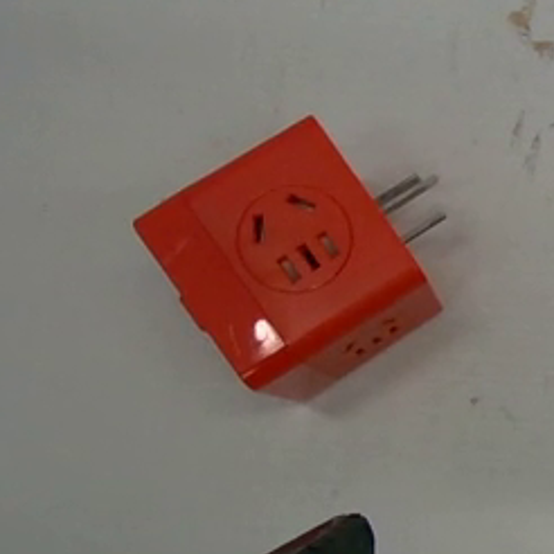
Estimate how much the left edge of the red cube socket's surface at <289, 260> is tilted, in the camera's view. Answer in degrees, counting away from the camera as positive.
14
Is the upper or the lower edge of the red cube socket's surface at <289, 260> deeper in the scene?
Upper.
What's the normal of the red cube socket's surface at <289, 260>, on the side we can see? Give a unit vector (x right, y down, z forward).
(-0.24, -0.20, -0.95)
